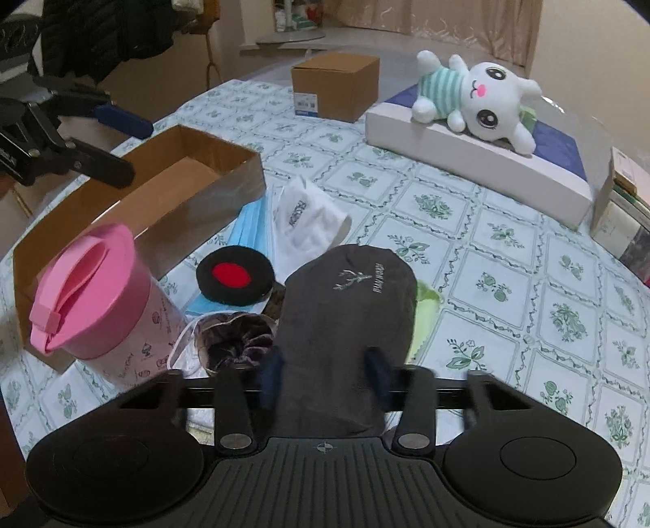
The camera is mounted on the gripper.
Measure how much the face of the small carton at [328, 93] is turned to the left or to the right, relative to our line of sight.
left by 26 degrees

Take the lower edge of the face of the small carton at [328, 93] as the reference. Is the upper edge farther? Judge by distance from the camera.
no

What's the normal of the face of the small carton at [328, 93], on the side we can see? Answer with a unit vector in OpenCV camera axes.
[-0.43, 0.67, -0.60]

